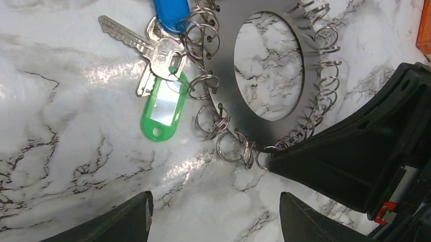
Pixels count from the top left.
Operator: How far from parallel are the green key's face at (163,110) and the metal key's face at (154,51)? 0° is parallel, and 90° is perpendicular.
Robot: 5°
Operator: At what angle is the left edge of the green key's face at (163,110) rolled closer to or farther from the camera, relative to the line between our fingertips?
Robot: 34° closer
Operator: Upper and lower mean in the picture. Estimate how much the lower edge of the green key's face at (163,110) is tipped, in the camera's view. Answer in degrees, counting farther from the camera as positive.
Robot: -2
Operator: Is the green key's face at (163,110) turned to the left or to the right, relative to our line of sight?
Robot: right
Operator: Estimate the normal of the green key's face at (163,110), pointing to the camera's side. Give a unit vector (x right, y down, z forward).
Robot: (0.52, 0.01, -0.85)
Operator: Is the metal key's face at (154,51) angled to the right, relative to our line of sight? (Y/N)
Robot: Y
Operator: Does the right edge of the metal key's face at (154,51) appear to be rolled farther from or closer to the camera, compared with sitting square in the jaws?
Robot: farther
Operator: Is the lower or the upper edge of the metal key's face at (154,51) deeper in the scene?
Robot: upper
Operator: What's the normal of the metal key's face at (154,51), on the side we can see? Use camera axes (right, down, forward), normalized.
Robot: (0.56, -0.07, -0.83)
